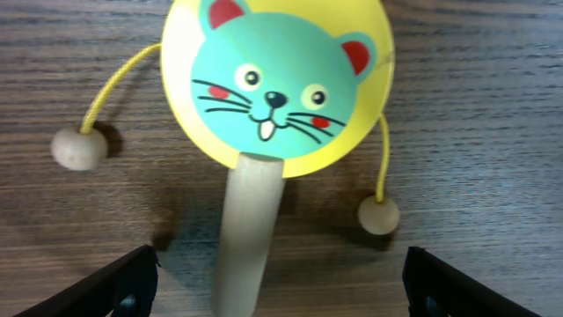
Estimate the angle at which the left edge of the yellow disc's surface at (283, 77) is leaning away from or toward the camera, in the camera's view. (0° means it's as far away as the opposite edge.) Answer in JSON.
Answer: {"direction": "toward", "degrees": 1}
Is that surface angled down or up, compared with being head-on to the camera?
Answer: down
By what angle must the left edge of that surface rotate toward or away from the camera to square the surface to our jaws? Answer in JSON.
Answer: {"turn": "away", "degrees": 1}
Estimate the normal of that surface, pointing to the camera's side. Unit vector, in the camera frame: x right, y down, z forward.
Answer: [0.00, 0.42, -0.91]
